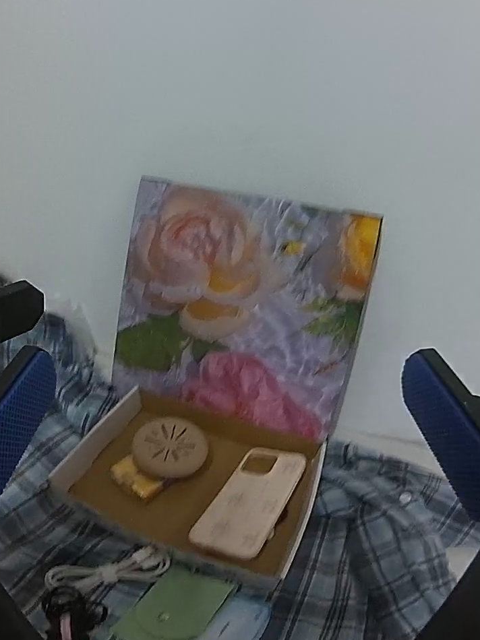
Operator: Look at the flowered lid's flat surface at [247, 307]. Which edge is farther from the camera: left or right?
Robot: Left
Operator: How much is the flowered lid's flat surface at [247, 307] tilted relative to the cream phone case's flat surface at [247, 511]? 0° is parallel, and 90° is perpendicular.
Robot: 74 degrees
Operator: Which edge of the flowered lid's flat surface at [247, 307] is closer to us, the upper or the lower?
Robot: Upper
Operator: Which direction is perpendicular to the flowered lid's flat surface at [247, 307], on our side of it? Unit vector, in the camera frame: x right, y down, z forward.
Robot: (-0.36, 0.17, -0.92)
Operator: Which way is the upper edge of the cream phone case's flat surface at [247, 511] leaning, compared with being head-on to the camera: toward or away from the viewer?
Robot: Away
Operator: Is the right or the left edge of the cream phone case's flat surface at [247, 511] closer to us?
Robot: Right
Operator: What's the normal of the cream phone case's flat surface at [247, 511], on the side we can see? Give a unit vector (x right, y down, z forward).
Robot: (-0.19, -0.90, -0.39)
